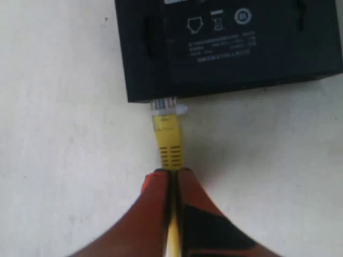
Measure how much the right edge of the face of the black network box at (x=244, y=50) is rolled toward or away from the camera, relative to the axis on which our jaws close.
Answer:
Toward the camera by 10 degrees.
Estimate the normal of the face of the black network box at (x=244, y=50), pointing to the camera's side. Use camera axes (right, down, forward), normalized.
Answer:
x=-0.18, y=0.09, z=-0.98
